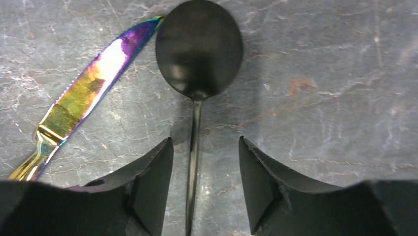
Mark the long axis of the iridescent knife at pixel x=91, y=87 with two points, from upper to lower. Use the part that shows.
x=157, y=10 and x=11, y=180
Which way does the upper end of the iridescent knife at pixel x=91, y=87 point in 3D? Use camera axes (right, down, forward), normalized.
[0.72, -0.64, -0.25]
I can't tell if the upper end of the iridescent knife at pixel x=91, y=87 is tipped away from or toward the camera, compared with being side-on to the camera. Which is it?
Toward.
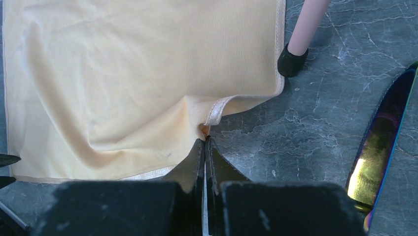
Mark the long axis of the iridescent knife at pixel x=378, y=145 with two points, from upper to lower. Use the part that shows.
x=410, y=61 and x=350, y=223
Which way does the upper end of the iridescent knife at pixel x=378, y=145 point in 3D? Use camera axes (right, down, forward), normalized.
[0.26, -0.96, -0.10]
